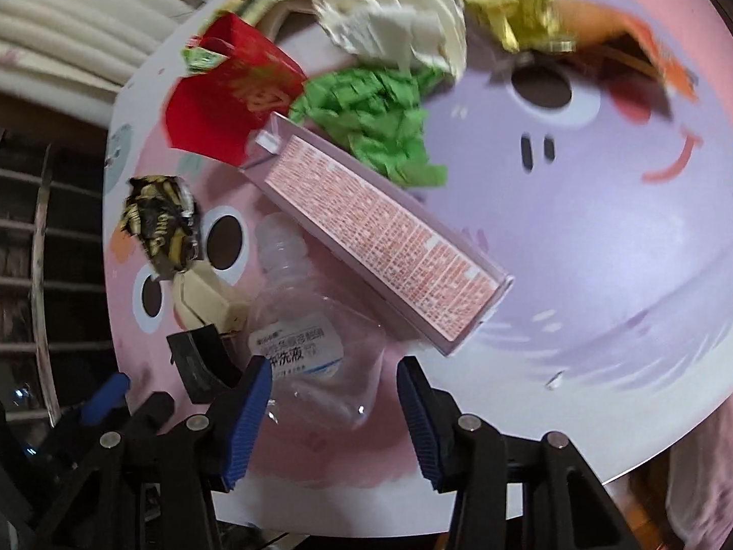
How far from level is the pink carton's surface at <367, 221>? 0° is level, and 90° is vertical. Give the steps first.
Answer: Normal (right, down, forward): [-0.42, 0.02, -0.91]
Up: [-0.35, -0.07, -0.94]
Result: 7 deg
